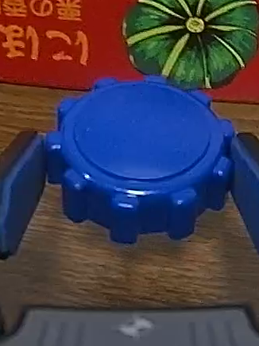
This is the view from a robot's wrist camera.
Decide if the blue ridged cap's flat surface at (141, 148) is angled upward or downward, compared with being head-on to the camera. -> up
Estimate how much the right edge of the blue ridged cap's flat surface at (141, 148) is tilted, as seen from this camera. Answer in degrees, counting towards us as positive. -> -5
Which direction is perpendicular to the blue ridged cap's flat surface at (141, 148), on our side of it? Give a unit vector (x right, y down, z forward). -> (0.05, -0.62, -0.78)
